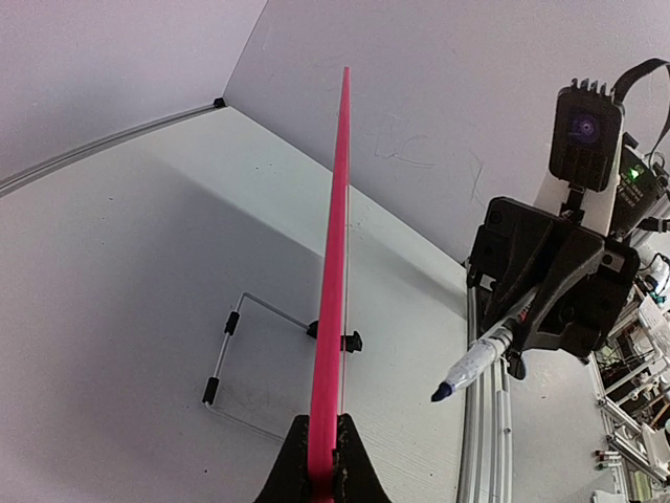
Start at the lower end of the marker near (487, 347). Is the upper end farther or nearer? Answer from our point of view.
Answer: farther
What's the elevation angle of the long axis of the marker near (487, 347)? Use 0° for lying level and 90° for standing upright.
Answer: 10 degrees
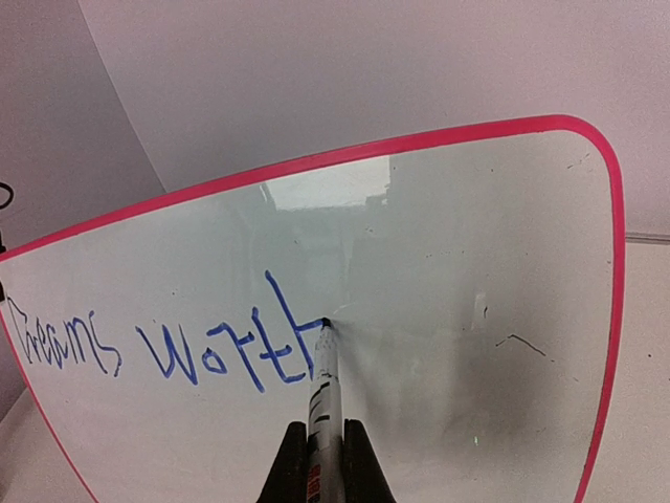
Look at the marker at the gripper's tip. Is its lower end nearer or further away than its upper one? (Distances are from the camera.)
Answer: nearer
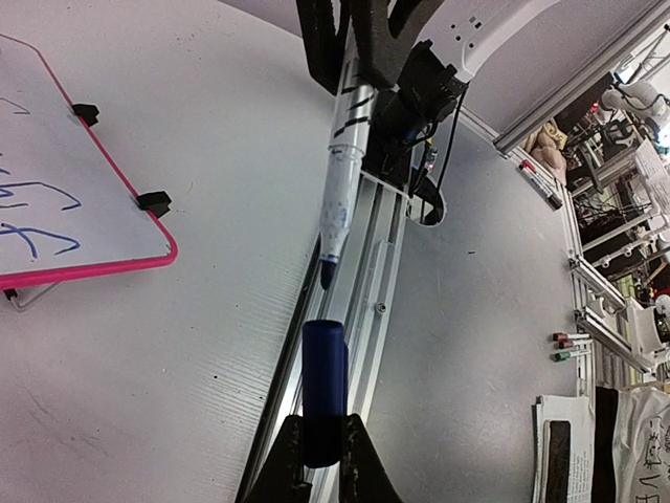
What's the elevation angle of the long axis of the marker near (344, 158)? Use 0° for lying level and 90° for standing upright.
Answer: 28 degrees
